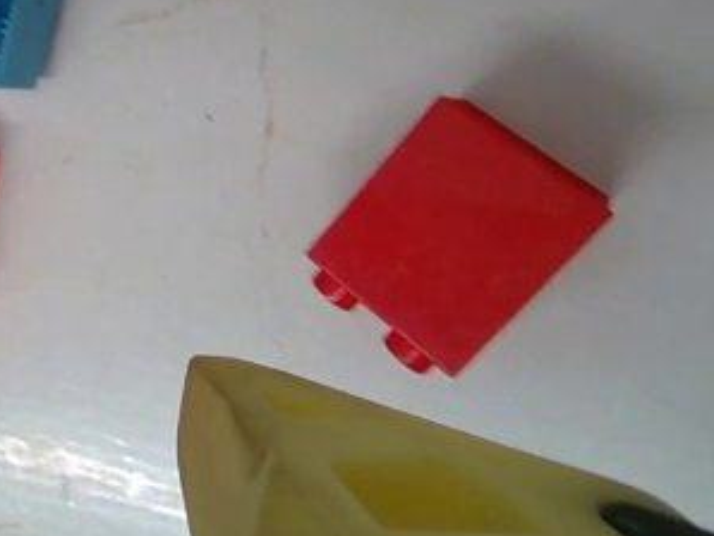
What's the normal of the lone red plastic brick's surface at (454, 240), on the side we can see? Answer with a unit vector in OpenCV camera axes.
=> [-0.21, 0.15, -0.97]
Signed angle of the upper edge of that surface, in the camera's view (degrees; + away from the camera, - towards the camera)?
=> -7
